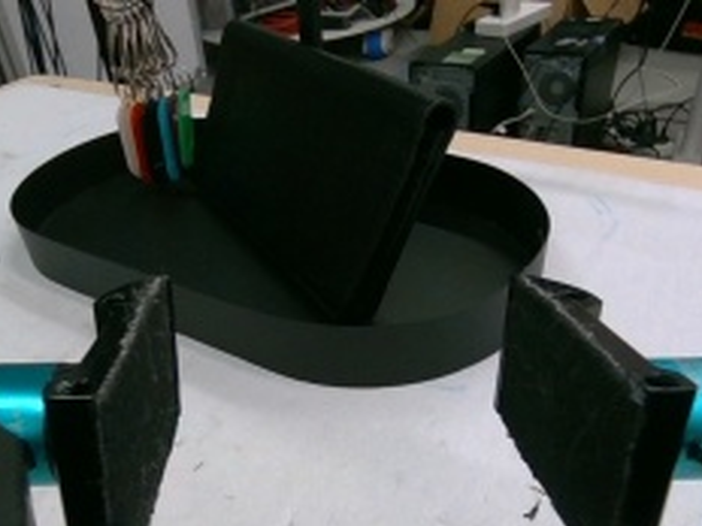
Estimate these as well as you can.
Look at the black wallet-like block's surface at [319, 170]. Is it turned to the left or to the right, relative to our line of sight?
Left.

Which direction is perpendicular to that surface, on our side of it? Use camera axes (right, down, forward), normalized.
x=-0.77, y=-0.08, z=-0.63

